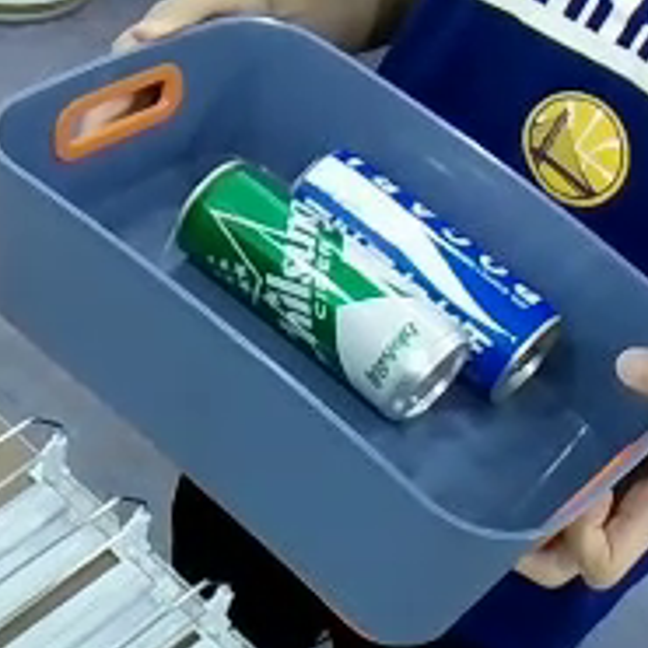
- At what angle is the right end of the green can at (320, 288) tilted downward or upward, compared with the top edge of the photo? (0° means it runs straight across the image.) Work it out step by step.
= Ends: right (442, 392); left (195, 189)
Result: 39 deg down
